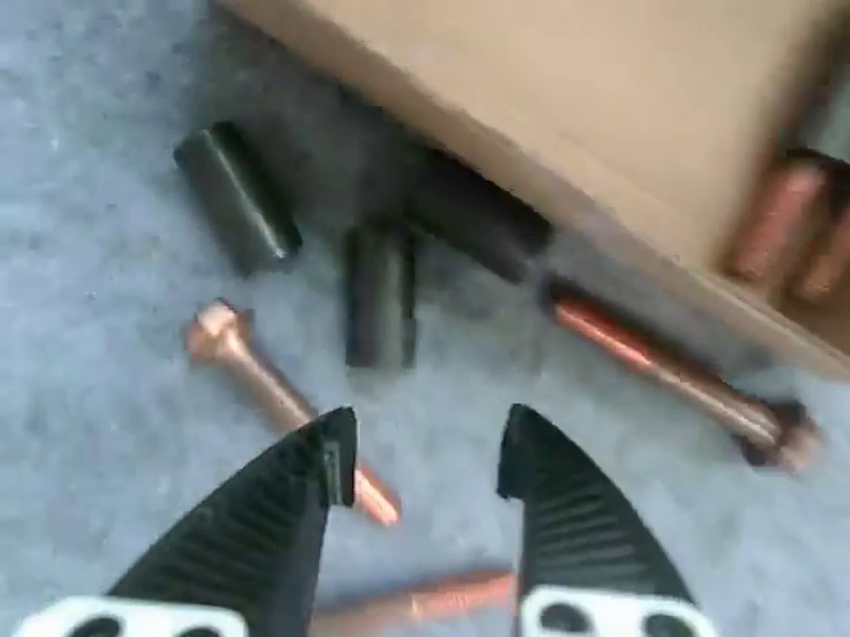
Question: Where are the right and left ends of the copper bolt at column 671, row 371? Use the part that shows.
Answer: column 813, row 460 and column 551, row 296

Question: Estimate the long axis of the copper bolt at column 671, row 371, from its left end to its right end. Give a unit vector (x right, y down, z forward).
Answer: [0.84, 0.54, -0.05]

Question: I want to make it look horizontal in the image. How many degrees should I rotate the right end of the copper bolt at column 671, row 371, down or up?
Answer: turn it 32 deg up

